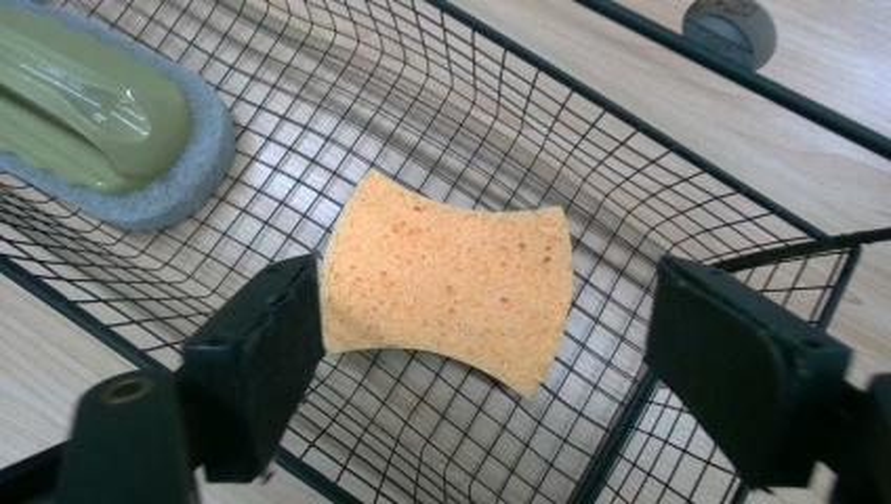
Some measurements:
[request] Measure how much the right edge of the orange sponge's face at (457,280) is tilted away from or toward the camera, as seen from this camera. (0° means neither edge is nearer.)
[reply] Away by 2°.
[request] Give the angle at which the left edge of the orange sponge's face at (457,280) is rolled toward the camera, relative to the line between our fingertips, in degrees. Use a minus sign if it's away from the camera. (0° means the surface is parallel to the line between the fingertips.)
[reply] 0
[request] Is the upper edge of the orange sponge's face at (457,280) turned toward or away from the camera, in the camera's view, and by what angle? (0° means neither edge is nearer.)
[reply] Away by 7°.
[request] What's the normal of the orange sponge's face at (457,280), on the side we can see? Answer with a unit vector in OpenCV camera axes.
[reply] x=0.01, y=-0.18, z=-0.98
